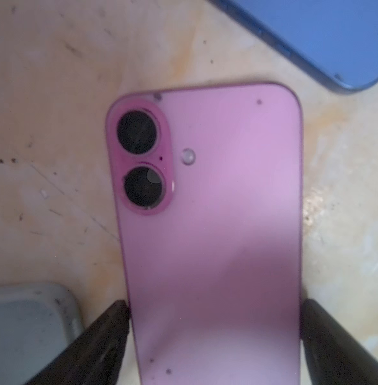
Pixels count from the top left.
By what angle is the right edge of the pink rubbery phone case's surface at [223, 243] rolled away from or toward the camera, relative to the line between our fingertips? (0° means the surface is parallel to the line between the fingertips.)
toward the camera by 2 degrees
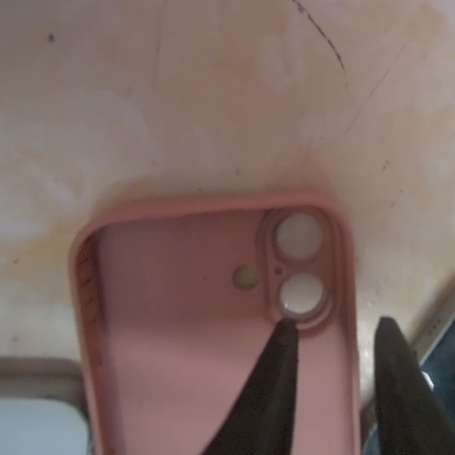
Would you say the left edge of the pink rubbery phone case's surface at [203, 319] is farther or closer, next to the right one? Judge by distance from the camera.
farther
